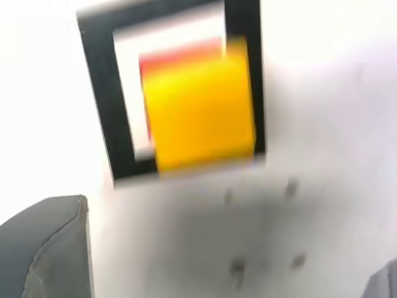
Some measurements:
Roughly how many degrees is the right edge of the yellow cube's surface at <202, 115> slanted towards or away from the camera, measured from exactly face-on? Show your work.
Normal (right, down, forward): x=0.09, y=0.30, z=-0.95
Result: away by 6 degrees
